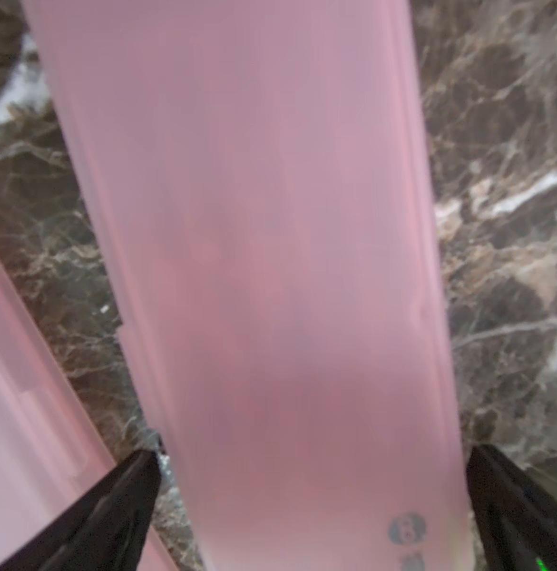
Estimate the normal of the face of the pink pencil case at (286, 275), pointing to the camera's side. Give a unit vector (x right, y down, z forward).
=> x=-0.07, y=0.19, z=-0.98
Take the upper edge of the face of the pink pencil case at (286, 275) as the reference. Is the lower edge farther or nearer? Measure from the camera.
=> farther
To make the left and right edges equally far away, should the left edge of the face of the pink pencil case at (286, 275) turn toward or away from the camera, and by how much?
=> turn it toward the camera by 3 deg
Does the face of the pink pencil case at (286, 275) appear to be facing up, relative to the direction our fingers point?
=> yes
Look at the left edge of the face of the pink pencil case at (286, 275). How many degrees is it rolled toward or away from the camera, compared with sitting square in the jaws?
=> toward the camera by 1 deg
